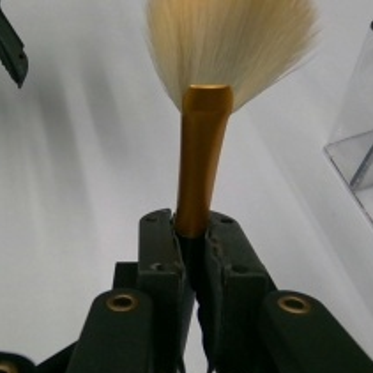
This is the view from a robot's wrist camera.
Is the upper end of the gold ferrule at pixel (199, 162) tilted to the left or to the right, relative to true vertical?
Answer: Right.
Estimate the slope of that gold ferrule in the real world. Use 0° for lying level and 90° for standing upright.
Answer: 63°.
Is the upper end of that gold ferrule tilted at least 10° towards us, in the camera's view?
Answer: Yes.
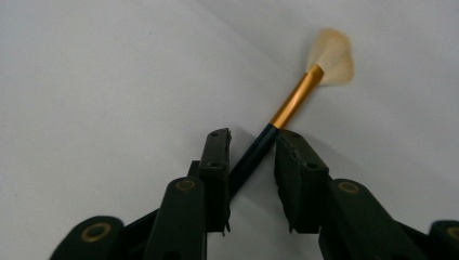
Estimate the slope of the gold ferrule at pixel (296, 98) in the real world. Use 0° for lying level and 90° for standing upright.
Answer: 7°.
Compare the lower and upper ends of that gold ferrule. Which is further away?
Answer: Upper.
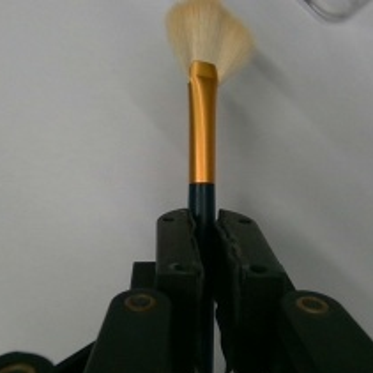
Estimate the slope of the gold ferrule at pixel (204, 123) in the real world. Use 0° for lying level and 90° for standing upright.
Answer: 9°.
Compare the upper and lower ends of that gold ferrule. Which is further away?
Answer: Upper.
